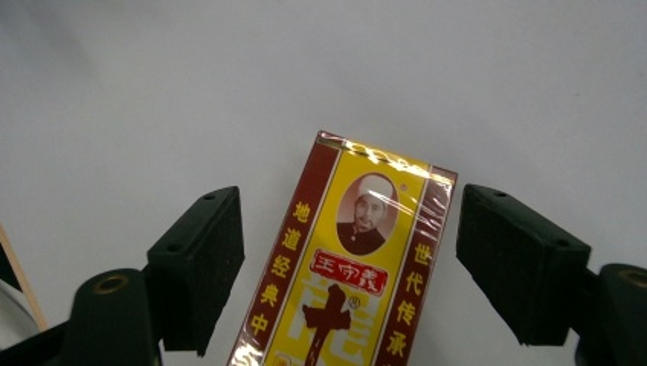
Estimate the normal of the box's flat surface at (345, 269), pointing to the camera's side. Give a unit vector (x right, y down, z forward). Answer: x=-0.06, y=-0.27, z=-0.96
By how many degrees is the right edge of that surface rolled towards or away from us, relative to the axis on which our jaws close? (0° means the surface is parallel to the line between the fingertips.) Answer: 4° towards
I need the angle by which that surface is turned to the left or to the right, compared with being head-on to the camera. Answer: 0°
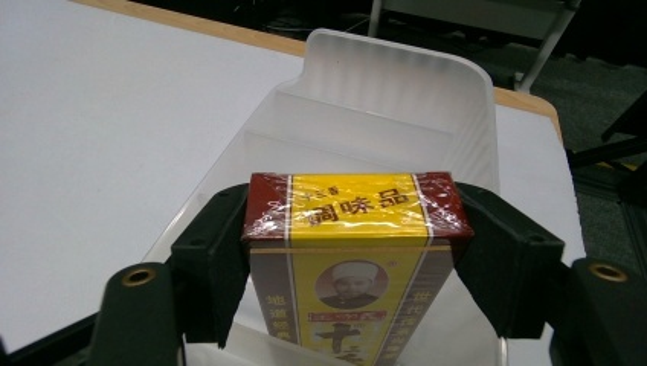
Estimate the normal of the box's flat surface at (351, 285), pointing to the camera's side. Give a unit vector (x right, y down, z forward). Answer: x=0.03, y=0.67, z=-0.75
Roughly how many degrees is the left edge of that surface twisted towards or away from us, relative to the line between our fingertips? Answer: 1° towards
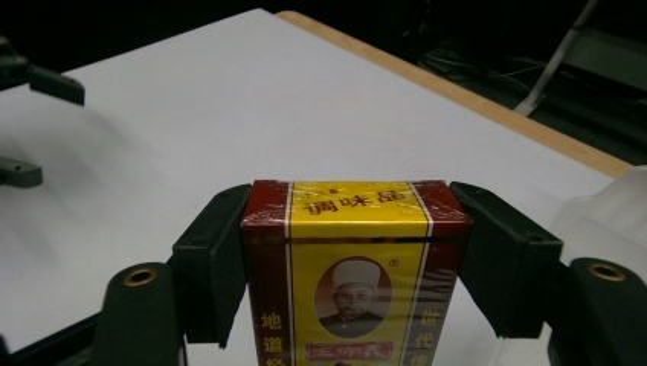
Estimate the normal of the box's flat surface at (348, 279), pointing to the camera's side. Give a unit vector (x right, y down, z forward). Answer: x=0.04, y=0.42, z=-0.91
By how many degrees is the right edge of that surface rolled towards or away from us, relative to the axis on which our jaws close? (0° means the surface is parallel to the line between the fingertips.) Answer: 2° away
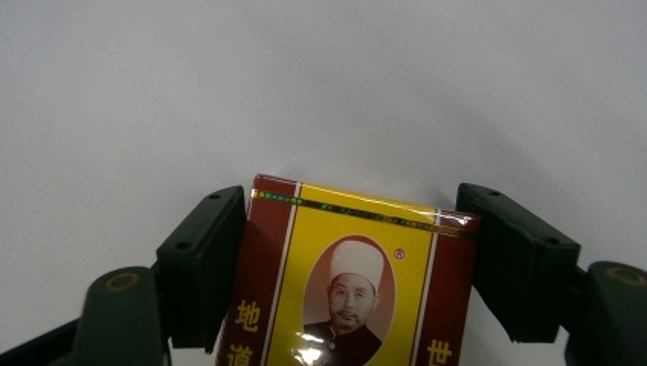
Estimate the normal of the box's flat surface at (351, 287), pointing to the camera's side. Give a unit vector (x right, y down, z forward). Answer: x=-0.02, y=-0.10, z=-0.99
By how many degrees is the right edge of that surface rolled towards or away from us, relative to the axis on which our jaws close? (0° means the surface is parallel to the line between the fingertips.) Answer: 2° towards
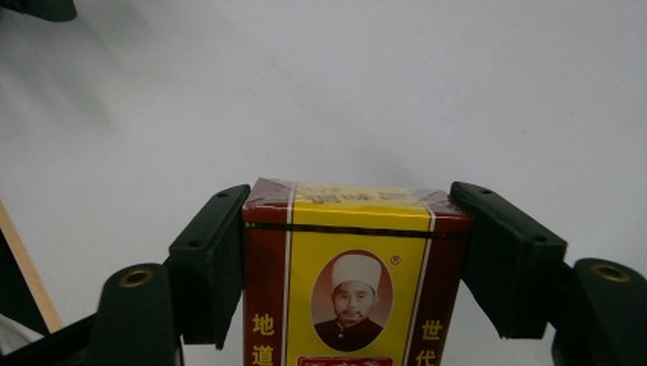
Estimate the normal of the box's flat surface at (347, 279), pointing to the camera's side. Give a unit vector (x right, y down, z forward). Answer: x=0.05, y=0.22, z=-0.97
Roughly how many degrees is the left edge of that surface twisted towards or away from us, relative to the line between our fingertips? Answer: 2° towards
